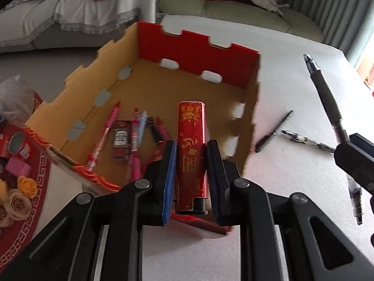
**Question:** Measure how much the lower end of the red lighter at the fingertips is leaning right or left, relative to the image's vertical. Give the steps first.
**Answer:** Ends: lower (x=192, y=214); upper (x=190, y=101)
Result: 1° right

